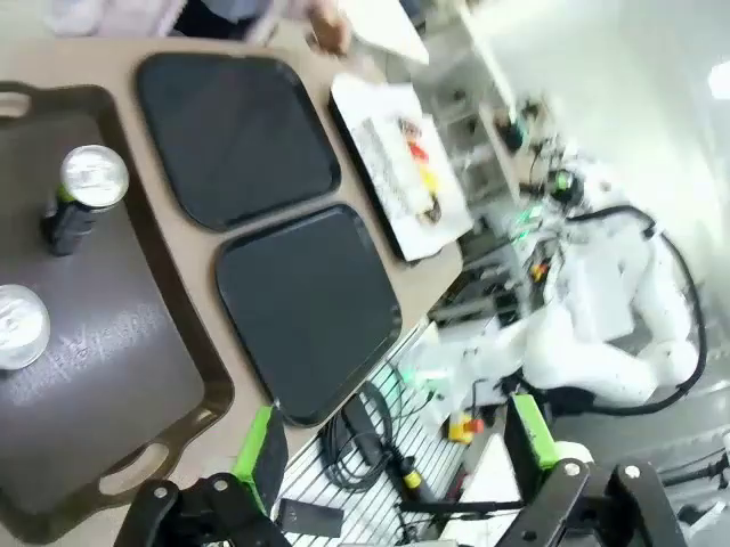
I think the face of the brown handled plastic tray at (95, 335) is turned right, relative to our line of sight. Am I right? yes
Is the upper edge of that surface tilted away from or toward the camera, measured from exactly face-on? away
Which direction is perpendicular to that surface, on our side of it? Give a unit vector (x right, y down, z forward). [0.78, -0.26, -0.57]
